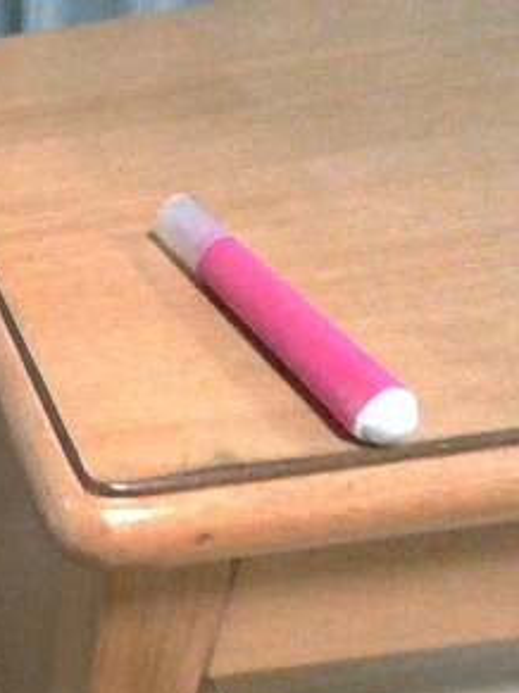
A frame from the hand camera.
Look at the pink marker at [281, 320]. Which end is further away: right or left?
Left
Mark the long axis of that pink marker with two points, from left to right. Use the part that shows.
[163, 205] and [404, 440]
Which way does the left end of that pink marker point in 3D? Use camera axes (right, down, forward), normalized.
x=-0.43, y=-0.49, z=0.76
